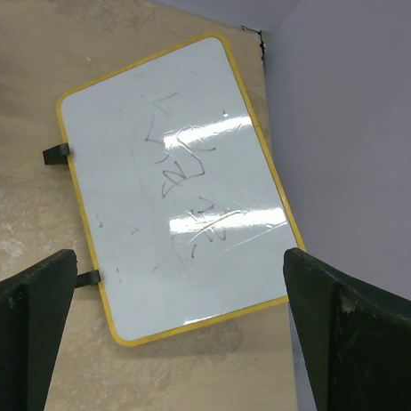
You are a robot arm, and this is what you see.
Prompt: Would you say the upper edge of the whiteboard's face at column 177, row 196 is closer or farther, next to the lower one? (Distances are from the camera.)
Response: farther

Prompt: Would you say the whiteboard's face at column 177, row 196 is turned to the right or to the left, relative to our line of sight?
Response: left

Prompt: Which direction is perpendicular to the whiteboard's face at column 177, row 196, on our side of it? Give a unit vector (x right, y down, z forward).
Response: (-0.14, -0.18, -0.97)

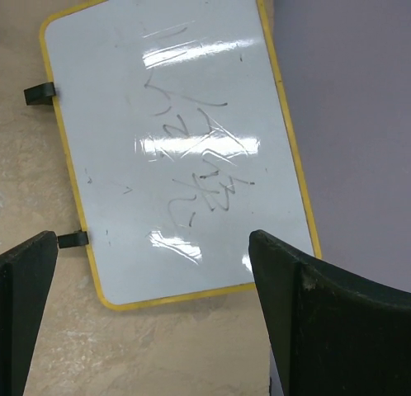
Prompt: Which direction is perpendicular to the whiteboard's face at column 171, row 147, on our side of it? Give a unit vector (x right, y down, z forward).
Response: (-0.04, 0.03, -1.00)

